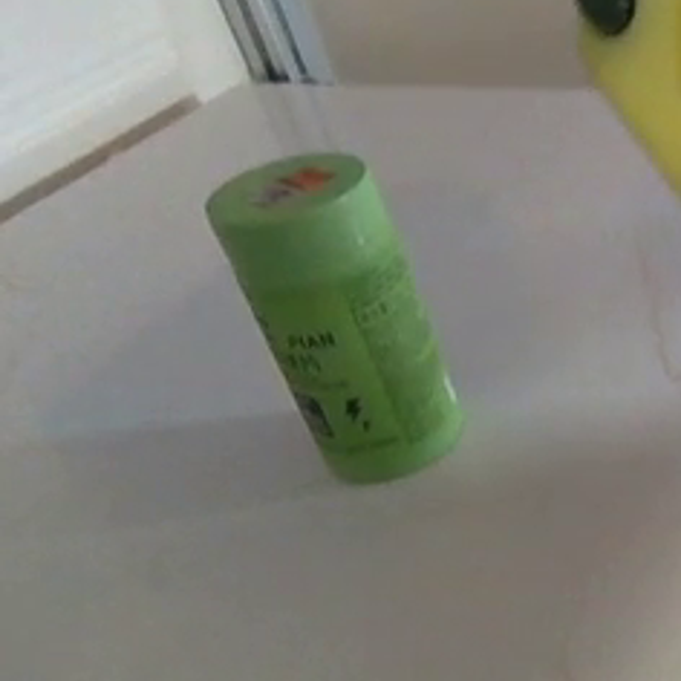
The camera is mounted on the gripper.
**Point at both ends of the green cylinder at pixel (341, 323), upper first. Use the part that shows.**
(269, 163) and (411, 474)

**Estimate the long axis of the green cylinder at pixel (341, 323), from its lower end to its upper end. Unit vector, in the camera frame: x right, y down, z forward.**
[-0.34, -0.82, -0.46]

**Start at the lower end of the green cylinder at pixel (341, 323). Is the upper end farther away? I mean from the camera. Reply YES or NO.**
NO

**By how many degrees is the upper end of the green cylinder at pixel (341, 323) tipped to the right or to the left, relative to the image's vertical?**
25 degrees left

